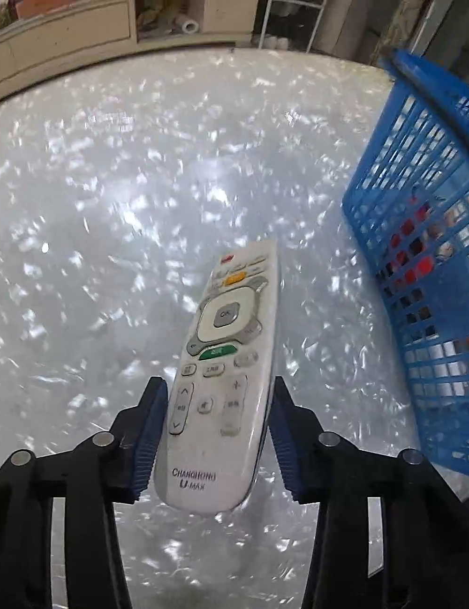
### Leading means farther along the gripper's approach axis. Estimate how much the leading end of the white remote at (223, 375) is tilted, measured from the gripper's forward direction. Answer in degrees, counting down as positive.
-40

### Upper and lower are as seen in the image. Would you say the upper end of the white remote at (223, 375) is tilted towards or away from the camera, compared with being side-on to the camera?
Away.

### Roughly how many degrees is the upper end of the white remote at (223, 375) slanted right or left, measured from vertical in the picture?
12 deg right.

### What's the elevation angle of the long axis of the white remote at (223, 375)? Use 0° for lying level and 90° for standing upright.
18 deg.

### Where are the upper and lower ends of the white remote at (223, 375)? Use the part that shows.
(250, 234) and (193, 513)

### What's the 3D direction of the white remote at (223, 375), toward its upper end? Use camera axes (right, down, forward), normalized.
x=0.16, y=-0.79, z=0.60

